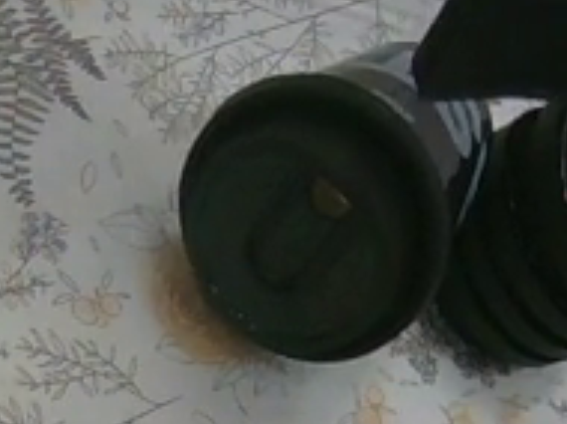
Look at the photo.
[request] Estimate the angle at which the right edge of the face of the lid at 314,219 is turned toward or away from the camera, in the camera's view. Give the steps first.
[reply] Normal (right, down, forward): [-0.29, 0.22, -0.93]
Result: 16° toward
